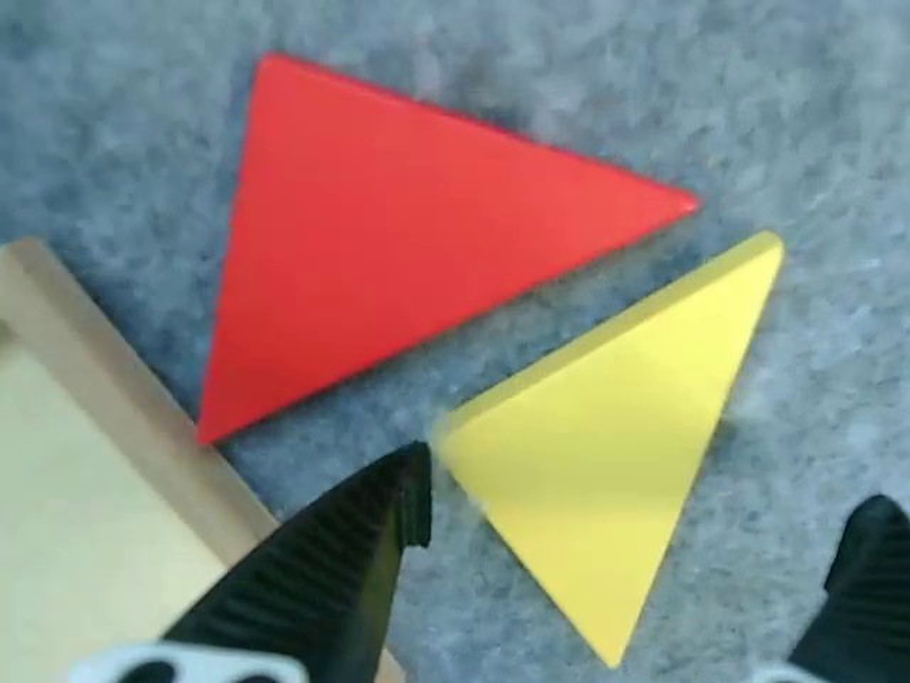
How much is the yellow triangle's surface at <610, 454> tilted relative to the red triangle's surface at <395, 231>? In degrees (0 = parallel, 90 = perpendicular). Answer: 0 deg
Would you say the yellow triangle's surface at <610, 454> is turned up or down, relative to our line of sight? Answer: Down
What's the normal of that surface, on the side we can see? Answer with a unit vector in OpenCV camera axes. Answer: x=-0.04, y=0.40, z=-0.92
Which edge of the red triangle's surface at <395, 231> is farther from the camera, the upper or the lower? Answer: Lower
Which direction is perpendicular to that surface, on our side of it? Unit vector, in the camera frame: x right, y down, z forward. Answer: x=-0.04, y=0.39, z=-0.92
